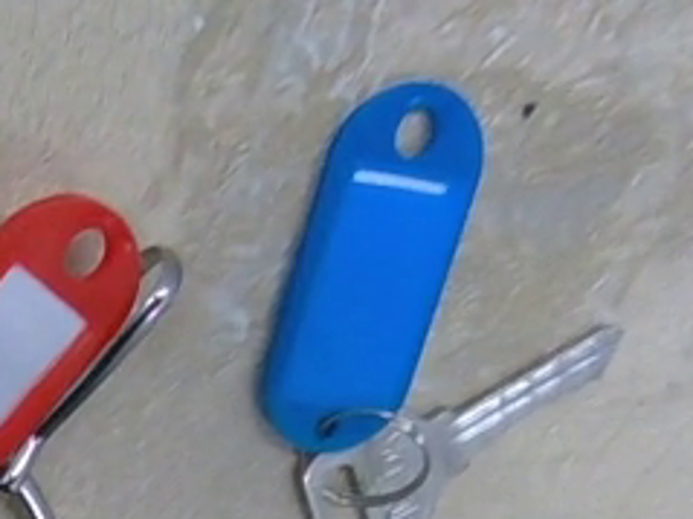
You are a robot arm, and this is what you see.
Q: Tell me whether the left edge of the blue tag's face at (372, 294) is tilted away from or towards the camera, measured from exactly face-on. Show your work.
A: Normal (right, down, forward): x=0.46, y=0.16, z=-0.87
Result: Towards the camera.
